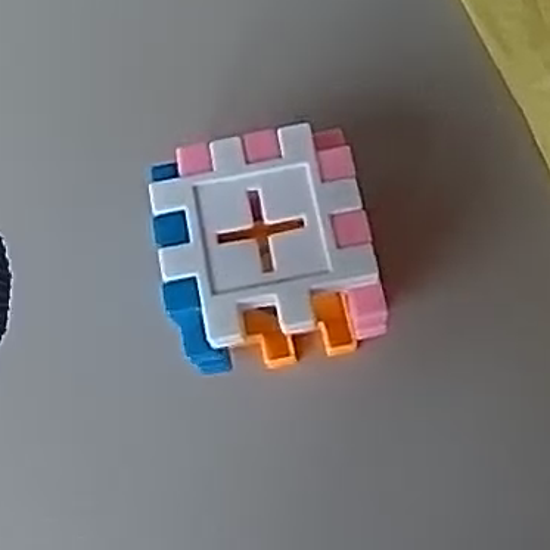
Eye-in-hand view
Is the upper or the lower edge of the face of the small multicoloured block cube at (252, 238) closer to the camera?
Lower
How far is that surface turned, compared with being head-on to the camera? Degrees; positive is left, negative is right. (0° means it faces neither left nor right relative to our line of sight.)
7
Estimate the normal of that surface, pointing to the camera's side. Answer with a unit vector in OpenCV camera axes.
[-0.10, -0.22, -0.97]
